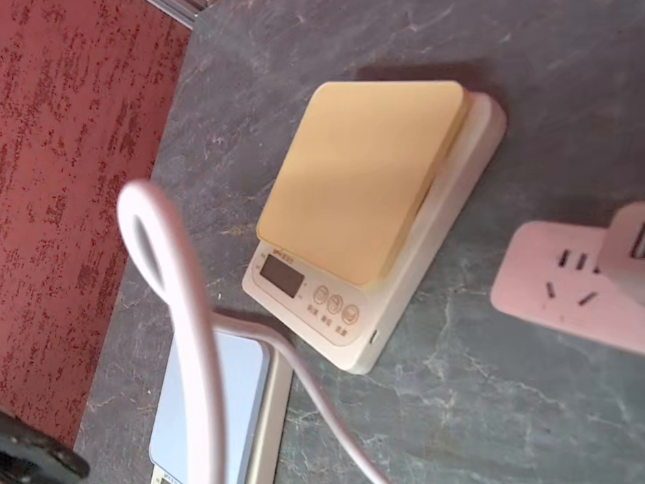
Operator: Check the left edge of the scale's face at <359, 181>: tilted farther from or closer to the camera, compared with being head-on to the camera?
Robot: Farther
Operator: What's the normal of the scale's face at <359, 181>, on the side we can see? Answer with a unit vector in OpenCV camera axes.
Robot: (-0.62, -0.29, -0.73)
